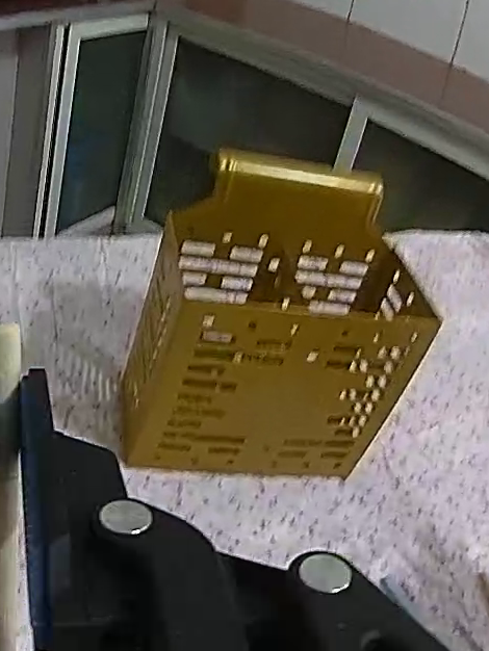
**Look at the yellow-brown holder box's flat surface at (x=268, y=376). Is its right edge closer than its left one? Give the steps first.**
Normal (right, down, forward): (0.20, 0.65, -0.74)
Result: No

